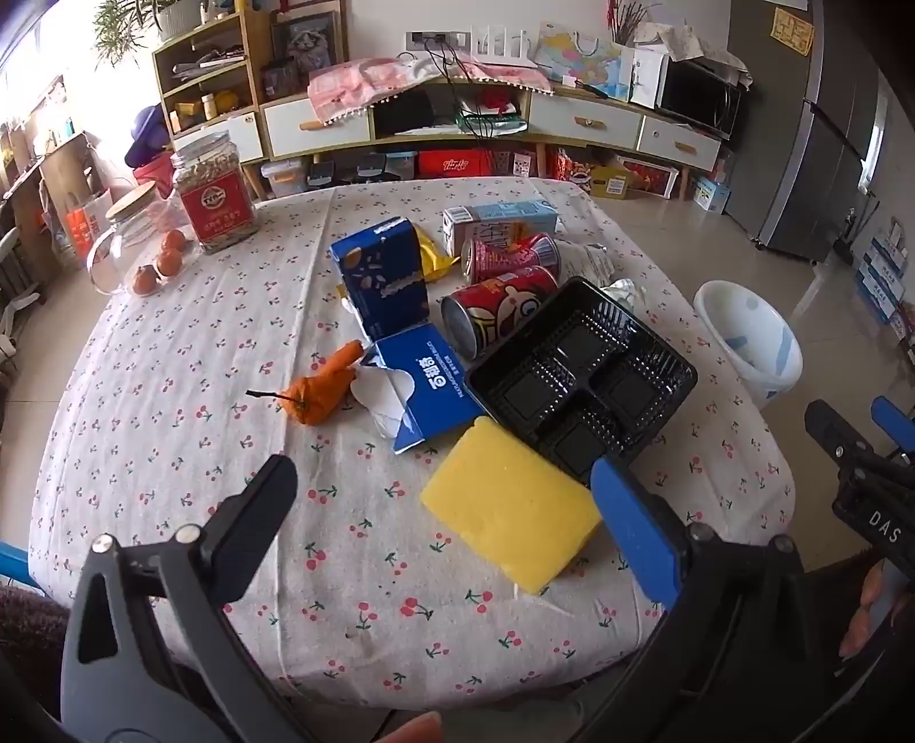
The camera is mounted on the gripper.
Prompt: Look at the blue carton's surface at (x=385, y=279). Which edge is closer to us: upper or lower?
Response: The upper edge

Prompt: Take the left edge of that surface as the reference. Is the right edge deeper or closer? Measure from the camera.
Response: Deeper

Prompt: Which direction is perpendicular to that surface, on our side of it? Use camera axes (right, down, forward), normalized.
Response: x=0.52, y=0.68, z=-0.52

